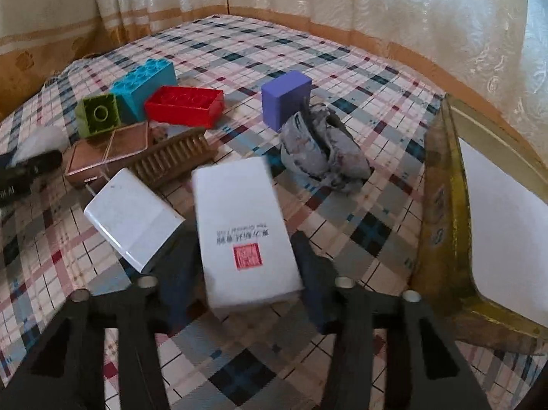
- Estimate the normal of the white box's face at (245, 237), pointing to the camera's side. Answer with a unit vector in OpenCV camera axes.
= [0.06, -0.49, -0.87]
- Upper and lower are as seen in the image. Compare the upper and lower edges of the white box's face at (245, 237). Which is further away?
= upper
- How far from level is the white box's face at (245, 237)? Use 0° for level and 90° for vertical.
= 3°
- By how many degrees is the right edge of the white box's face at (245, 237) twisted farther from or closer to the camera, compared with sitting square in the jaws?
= closer by 3°
